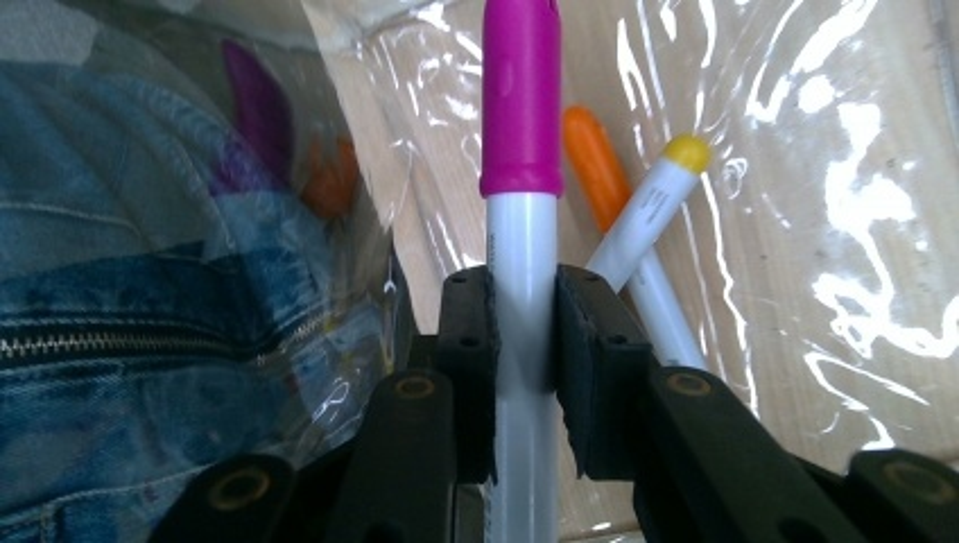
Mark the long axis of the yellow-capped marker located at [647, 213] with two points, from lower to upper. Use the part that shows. [601, 283] and [697, 137]
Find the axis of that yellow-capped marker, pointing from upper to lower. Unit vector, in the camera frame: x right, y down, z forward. x=-0.41, y=0.80, z=0.44
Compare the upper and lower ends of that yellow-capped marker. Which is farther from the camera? the lower end
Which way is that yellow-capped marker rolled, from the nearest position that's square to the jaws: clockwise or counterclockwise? clockwise
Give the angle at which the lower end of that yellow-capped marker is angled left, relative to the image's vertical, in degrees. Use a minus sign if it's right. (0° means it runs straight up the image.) 33
